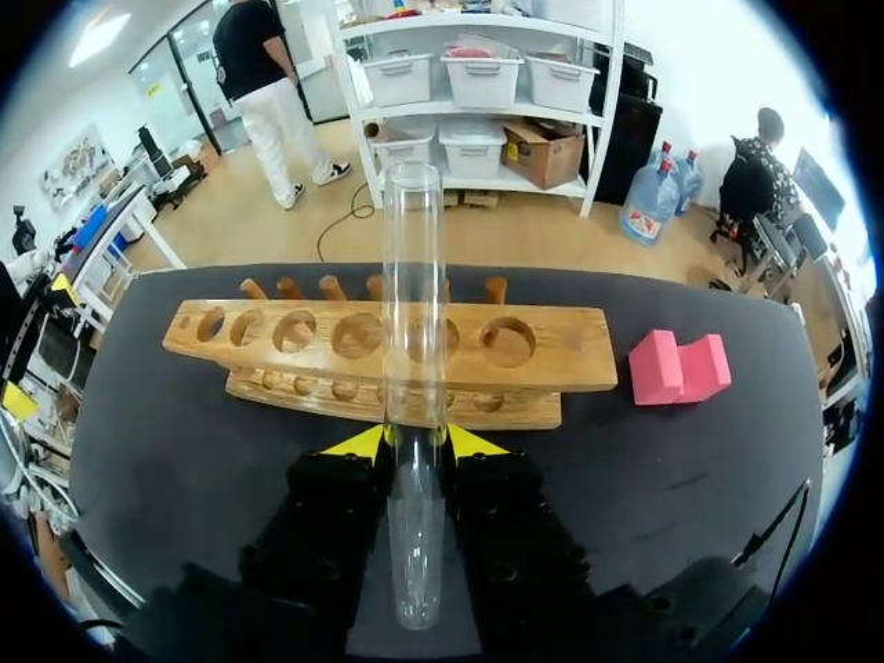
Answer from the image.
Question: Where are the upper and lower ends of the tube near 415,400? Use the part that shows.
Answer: 411,163 and 423,629

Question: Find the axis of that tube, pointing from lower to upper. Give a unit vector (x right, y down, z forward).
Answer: [-0.03, -0.99, 0.14]

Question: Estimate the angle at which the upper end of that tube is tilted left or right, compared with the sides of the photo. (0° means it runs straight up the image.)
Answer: left by 1 degree

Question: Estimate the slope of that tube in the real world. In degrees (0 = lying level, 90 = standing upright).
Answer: 22 degrees

